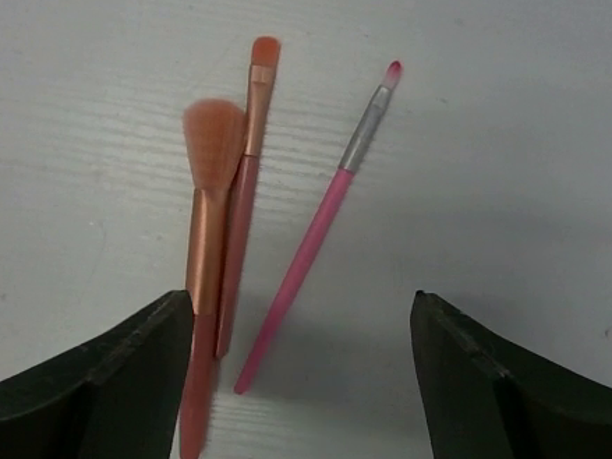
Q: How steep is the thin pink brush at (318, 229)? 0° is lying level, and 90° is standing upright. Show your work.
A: Ends: lower (237, 394); upper (400, 62)
Axis, upper to lower (right, down, forward): x=-0.44, y=0.90, z=0.05
Up: x=-0.05, y=0.03, z=-1.00
Result: 0 degrees
